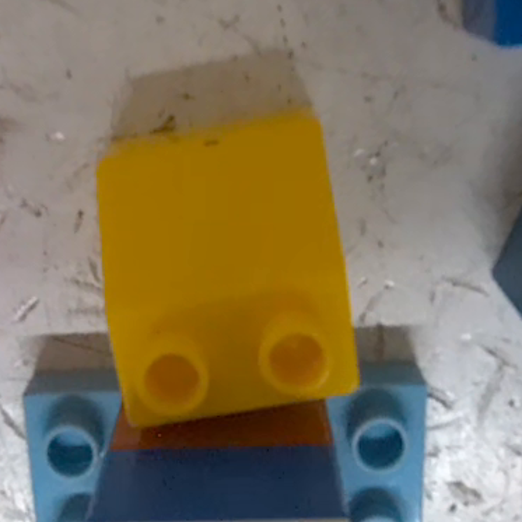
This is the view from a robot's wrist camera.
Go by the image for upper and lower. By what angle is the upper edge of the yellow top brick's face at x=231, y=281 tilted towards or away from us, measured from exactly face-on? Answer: Away from us by 3°.
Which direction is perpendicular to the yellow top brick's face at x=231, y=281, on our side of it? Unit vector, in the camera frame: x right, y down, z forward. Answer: [0.01, -0.07, -1.00]
